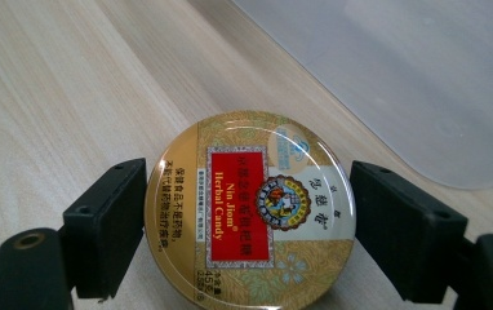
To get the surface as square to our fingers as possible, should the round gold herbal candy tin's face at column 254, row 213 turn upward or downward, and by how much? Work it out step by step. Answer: Normal (right, down, forward): [0.05, -0.36, -0.93]
Fingers: [-0.10, -0.29, 0.95]
Result: Turn it downward by 38 degrees
